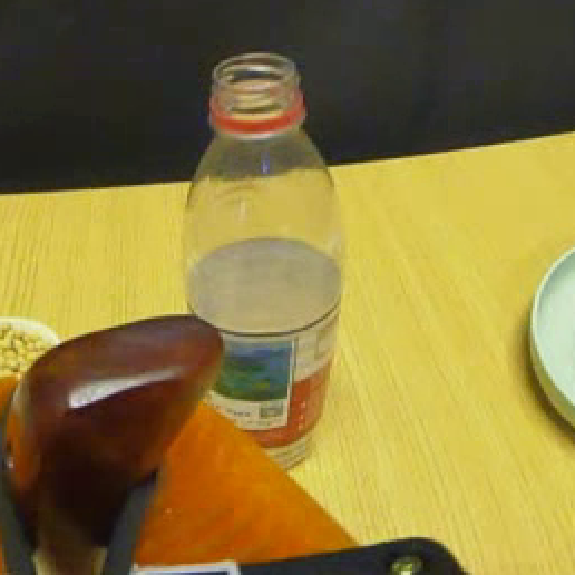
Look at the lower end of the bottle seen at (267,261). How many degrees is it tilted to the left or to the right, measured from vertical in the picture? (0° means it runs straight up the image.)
4° to the right
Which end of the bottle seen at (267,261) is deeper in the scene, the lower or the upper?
The lower end
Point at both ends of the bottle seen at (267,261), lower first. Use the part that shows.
(275,467) and (244,54)
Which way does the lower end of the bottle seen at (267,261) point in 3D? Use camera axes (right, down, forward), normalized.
x=0.06, y=0.84, z=0.53
